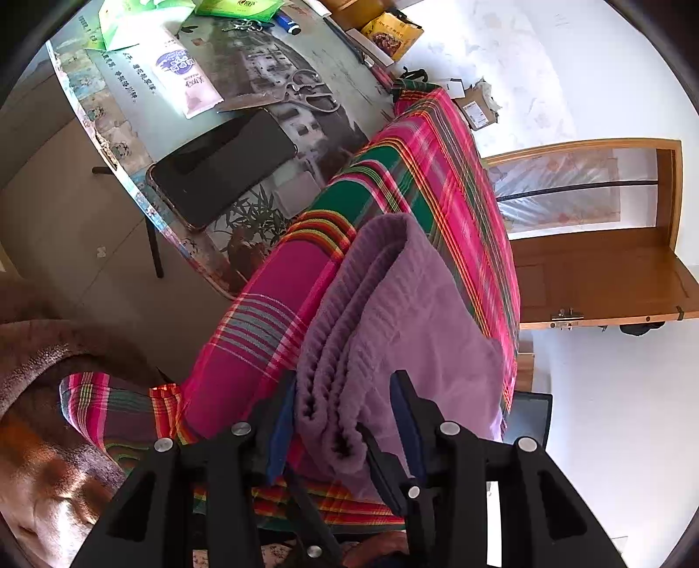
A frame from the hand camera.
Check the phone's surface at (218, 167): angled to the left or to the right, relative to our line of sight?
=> To the right
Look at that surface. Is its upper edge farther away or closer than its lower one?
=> Farther away
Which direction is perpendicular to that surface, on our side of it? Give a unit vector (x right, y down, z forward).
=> x=0.75, y=-0.10, z=-0.66
